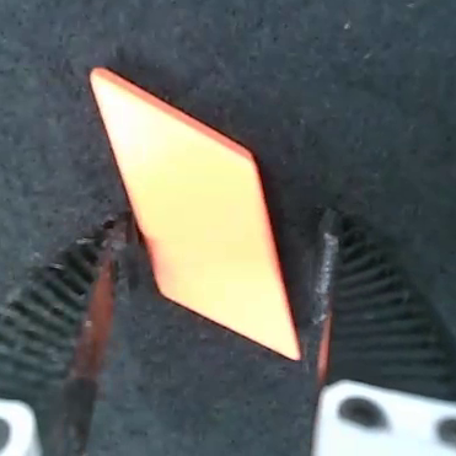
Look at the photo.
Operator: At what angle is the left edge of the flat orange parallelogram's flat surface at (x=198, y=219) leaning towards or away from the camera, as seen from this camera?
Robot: 3 deg away
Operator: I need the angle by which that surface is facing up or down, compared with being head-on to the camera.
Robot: 31 deg down
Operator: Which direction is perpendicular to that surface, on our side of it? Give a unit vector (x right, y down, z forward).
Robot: [0.00, 0.53, -0.85]
